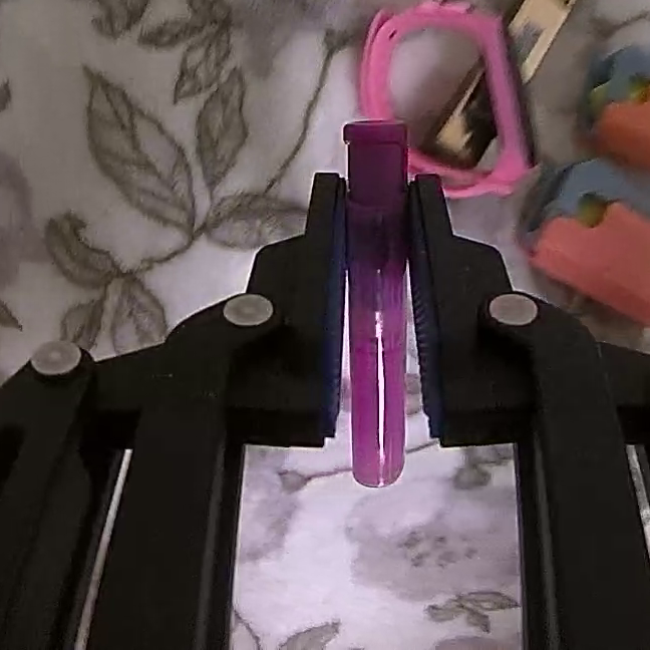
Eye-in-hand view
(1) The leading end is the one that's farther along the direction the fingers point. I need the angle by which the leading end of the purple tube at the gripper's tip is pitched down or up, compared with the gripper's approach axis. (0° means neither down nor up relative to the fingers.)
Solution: 71 degrees up
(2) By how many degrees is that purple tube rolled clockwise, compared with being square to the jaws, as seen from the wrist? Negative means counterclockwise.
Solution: -1
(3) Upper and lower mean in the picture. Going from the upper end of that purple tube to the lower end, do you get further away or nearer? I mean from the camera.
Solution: further away
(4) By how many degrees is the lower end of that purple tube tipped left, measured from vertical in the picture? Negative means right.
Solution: 0
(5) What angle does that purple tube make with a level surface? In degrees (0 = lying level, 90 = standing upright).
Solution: 12 degrees
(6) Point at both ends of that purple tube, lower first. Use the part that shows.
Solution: [378, 486] and [378, 120]
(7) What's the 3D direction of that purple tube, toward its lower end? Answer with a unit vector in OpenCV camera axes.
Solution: (0.02, 0.92, 0.40)
